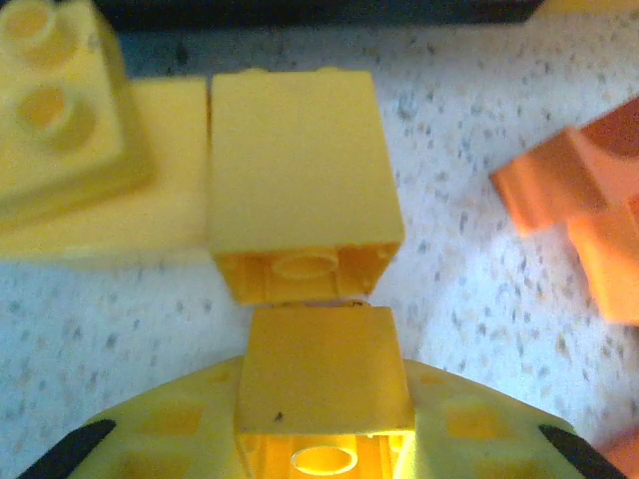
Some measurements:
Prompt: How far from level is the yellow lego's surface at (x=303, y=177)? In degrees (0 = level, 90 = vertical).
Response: 12°

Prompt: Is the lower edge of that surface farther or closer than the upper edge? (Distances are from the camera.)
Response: closer

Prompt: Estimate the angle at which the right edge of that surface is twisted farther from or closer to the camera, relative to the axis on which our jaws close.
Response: farther from the camera by 3°

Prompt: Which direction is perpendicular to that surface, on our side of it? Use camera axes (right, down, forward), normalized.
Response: (0.03, -0.33, -0.94)

